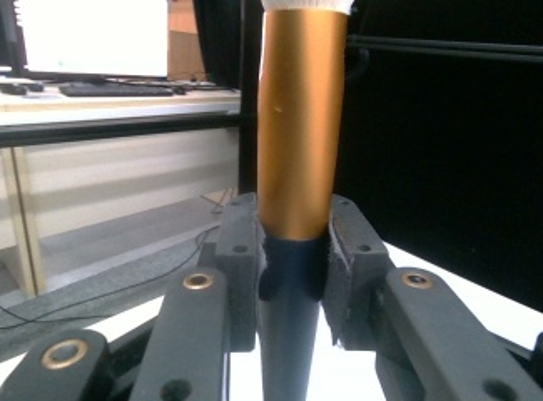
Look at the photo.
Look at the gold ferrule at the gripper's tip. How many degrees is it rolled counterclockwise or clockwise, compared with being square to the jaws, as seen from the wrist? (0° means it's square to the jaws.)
Clockwise by 3°.
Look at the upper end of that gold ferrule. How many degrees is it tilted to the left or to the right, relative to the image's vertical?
To the right by 5°.
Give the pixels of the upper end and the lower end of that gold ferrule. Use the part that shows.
(308, 9) and (289, 239)
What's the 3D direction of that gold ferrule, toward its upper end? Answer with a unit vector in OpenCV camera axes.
x=0.06, y=-0.96, z=-0.28
